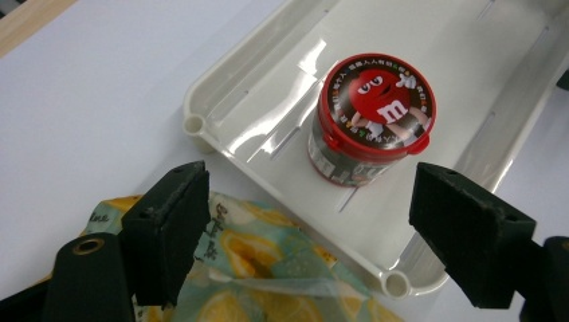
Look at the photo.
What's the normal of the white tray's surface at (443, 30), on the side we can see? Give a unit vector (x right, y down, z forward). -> (0.01, -0.31, -0.95)
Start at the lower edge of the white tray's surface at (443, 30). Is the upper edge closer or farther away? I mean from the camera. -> Farther away.
